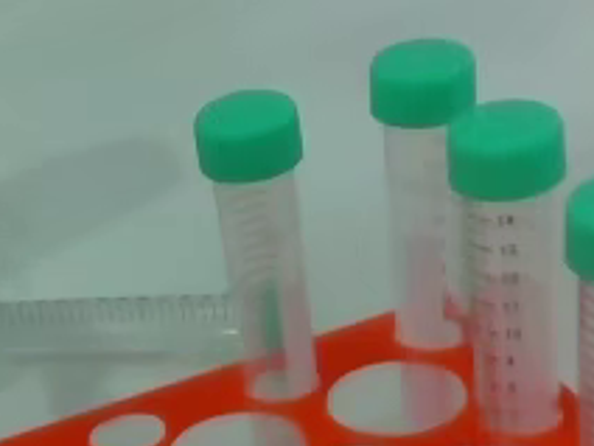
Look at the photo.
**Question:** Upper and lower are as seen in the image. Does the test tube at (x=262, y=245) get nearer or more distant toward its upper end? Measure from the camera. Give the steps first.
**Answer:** Ends: upper (x=239, y=91); lower (x=286, y=398)
Axis, lower to upper (right, down, forward): x=-0.11, y=-0.81, z=-0.58
Result: nearer

